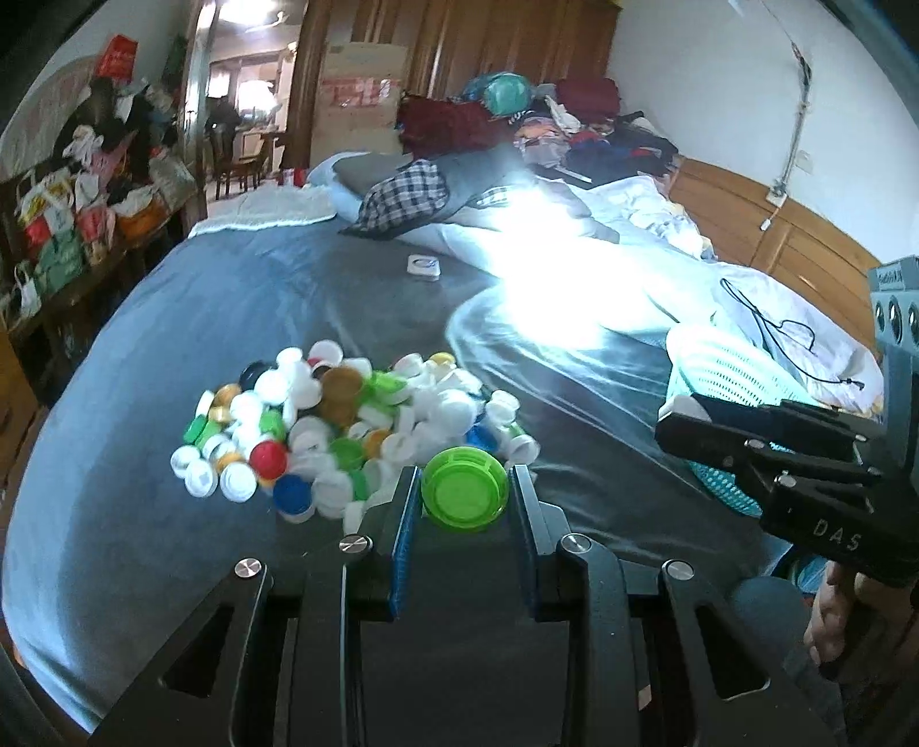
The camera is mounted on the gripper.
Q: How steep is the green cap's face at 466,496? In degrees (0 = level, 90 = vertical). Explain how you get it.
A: Normal (right, down, forward): [-0.08, -0.33, -0.94]
Up: [0.20, -0.79, -0.58]
Result: 37 degrees.
